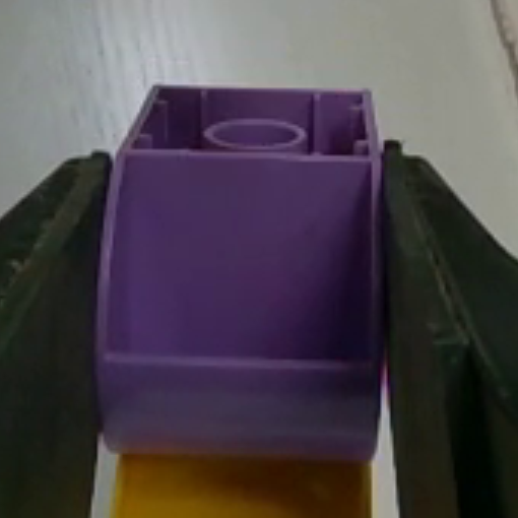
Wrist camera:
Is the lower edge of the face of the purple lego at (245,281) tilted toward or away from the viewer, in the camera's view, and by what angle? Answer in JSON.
{"direction": "toward", "degrees": 2}
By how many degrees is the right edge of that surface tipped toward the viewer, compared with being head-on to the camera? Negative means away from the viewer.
4
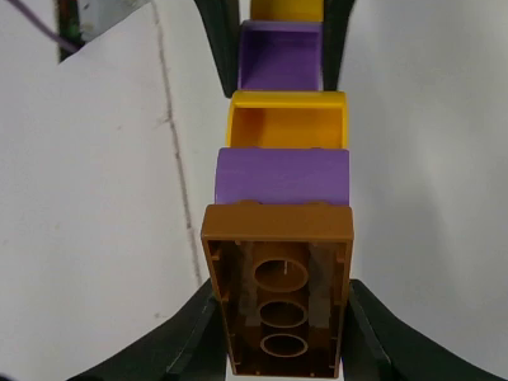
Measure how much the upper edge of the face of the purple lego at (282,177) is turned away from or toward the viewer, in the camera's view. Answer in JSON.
{"direction": "away", "degrees": 29}
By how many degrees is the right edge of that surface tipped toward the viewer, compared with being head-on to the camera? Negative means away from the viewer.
4
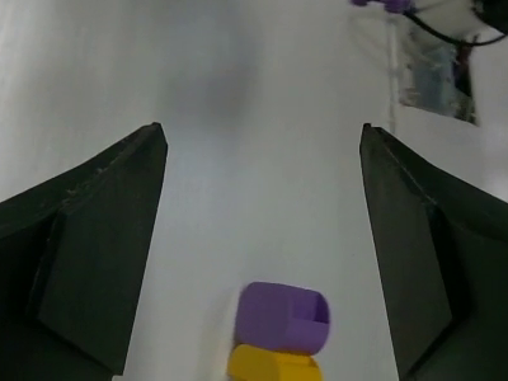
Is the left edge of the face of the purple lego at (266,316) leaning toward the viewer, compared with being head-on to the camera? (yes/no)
no
